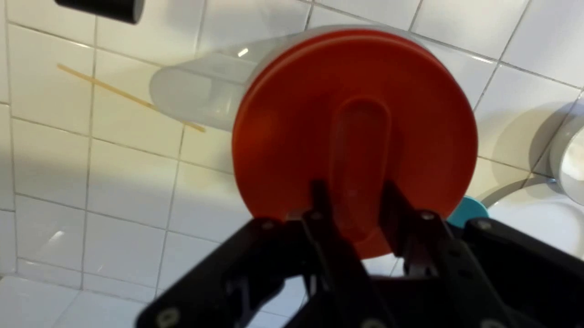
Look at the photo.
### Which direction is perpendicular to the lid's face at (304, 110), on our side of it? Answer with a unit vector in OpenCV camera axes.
[-0.01, 0.45, -0.89]

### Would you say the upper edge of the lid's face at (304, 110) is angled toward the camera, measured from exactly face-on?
Yep

